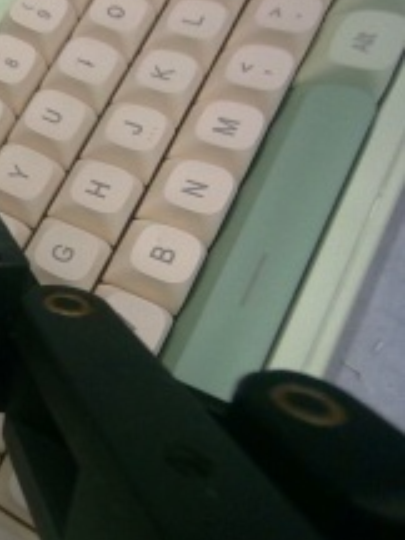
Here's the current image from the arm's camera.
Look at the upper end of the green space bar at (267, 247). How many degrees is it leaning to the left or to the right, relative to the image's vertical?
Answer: Right by 25 deg.
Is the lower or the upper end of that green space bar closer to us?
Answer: Lower.
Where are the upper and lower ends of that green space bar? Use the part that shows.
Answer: (342, 85) and (202, 389)
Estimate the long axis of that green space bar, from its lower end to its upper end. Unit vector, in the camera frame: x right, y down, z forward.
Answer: [0.34, -0.82, 0.45]
